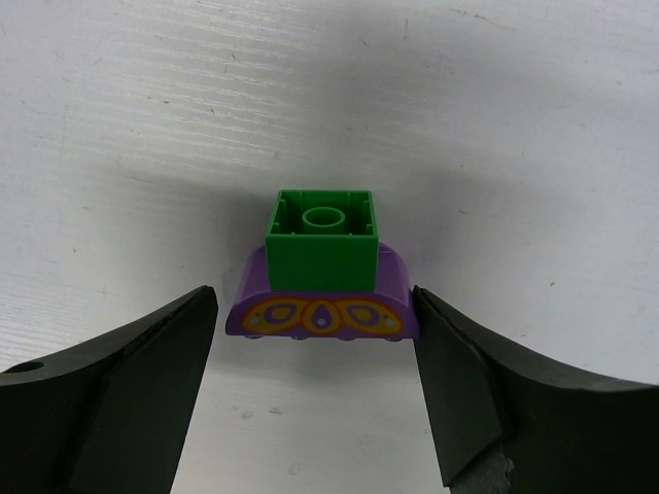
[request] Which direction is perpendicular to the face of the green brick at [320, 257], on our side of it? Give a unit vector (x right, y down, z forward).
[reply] [-0.03, 0.48, -0.88]
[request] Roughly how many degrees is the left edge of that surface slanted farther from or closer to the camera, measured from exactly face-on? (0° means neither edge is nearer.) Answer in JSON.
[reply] {"direction": "farther", "degrees": 3}
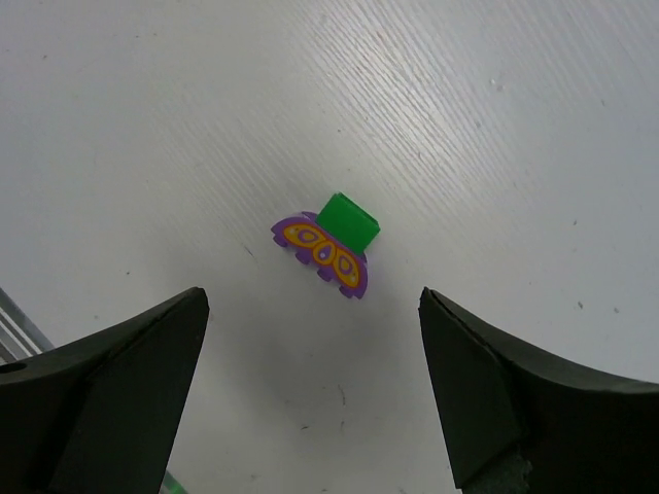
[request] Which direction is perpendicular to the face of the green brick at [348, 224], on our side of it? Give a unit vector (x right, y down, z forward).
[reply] [-0.09, 0.15, -0.98]
